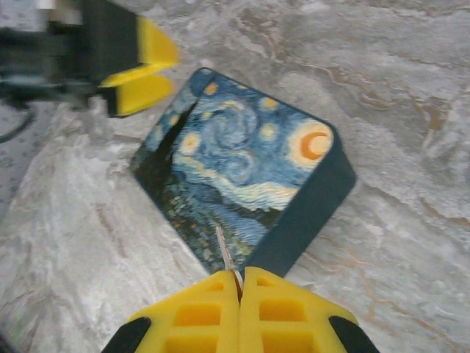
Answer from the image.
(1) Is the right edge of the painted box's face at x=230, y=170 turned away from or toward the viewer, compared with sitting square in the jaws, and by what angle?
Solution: 30° toward the viewer
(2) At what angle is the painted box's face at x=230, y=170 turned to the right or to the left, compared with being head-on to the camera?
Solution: 35° to the left
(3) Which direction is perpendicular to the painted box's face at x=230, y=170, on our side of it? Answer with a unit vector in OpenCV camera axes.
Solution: (-0.52, -0.34, -0.78)
